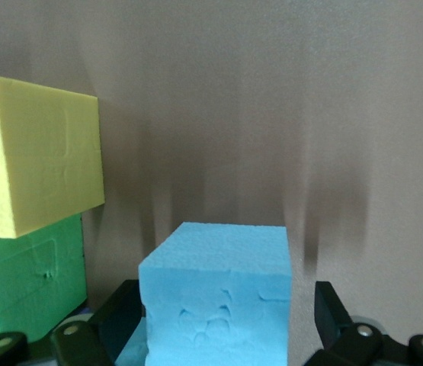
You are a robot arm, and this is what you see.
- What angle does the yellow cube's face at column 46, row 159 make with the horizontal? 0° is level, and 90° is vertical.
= 90°
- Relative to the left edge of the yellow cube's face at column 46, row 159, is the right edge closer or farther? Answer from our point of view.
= farther
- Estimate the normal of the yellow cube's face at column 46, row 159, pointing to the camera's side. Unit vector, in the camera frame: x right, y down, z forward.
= (0.98, 0.01, -0.21)
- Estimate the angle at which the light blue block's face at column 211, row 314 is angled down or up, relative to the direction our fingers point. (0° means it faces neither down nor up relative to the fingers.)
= 4° down
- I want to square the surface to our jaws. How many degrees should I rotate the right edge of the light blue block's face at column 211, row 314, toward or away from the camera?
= turn it 3° away from the camera
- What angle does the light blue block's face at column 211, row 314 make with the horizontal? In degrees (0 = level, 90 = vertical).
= 2°
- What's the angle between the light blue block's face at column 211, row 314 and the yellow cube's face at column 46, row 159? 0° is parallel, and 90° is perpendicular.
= 88°
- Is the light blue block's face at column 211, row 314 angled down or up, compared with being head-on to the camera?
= down
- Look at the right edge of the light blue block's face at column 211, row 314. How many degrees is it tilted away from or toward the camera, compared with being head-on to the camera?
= 11° toward the camera
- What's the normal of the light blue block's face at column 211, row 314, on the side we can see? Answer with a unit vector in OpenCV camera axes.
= (-0.17, 0.15, -0.97)
